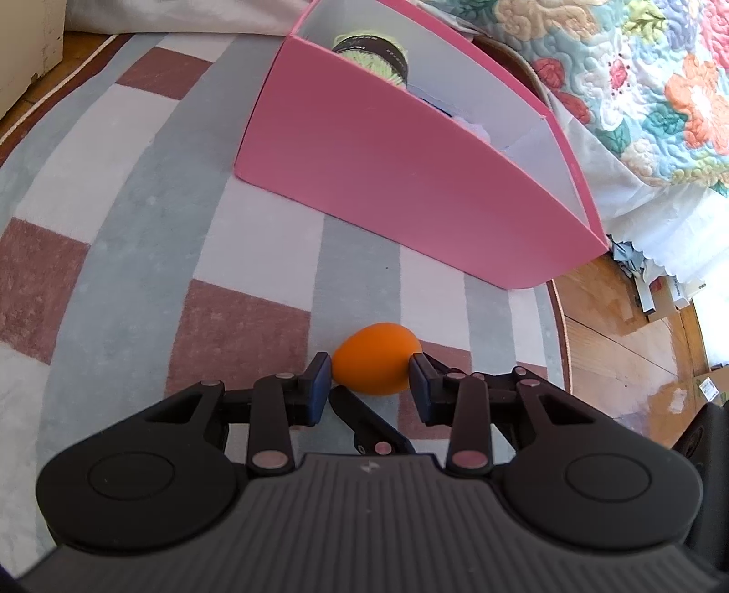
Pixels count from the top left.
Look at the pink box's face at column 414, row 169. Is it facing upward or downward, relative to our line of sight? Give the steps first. Normal (right, down, forward): x=-0.09, y=0.90, z=-0.42
Result: down
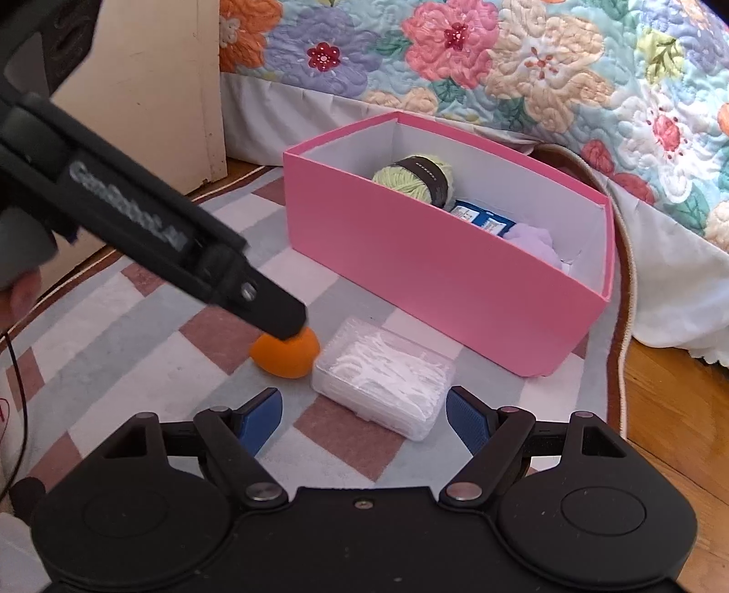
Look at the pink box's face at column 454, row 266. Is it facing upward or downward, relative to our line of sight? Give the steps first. Normal (right, down, forward): x=-0.57, y=0.57, z=-0.59
Result: down
